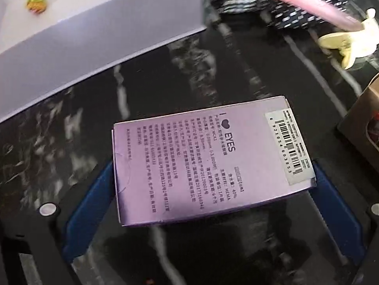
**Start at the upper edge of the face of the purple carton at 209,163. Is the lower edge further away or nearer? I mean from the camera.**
Nearer.

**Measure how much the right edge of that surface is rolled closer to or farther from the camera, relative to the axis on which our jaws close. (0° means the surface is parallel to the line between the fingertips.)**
1° farther from the camera.

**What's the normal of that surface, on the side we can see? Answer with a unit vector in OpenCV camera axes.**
x=-0.06, y=-0.33, z=-0.94

